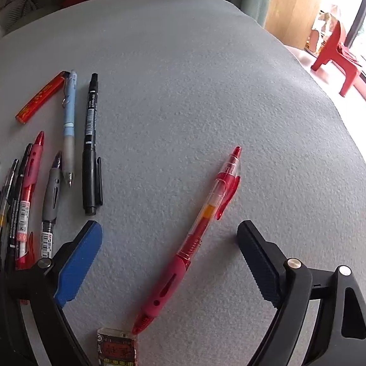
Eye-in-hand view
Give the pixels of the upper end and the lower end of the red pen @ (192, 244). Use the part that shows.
(241, 147) and (133, 333)
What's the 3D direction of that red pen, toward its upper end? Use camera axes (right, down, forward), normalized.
x=0.49, y=-0.80, z=0.35
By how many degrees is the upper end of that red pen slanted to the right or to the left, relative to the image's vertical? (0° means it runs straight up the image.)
Right by 30 deg.
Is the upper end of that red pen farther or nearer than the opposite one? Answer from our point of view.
Farther.
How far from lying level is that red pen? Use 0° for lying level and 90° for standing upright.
0 deg.
